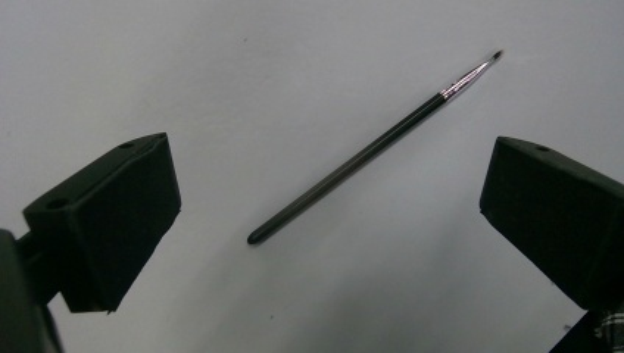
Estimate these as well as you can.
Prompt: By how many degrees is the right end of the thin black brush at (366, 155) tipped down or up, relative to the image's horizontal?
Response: up by 37°

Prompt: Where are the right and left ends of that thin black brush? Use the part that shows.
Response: (504, 52) and (248, 243)

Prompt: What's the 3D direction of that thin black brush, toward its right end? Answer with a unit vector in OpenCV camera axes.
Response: [0.80, -0.60, 0.01]

